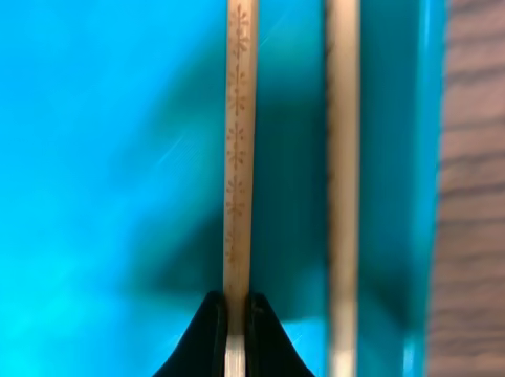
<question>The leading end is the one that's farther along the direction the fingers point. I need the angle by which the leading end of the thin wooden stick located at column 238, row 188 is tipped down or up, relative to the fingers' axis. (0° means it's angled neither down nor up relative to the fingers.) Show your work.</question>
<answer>Ends: upper column 243, row 0; lower column 234, row 376
Axis, lower to upper (right, down, forward): x=0.03, y=-0.98, z=-0.18
Fingers: x=-0.04, y=-0.44, z=0.90
Result: Up by 75 deg</answer>
